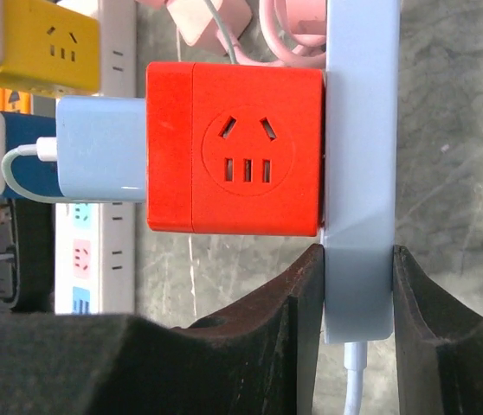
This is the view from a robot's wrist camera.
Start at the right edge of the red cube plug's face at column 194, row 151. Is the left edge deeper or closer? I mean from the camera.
deeper
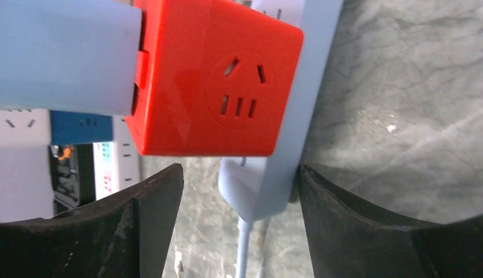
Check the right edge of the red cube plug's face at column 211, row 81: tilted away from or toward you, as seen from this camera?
away from me
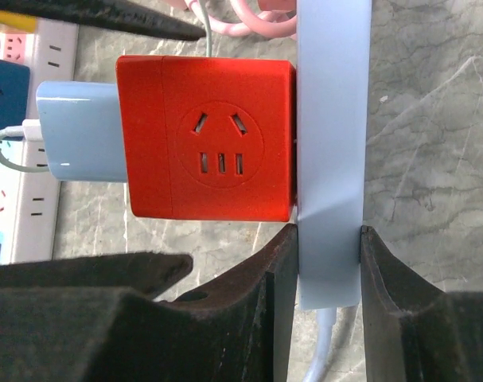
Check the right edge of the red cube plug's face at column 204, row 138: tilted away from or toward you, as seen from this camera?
toward me
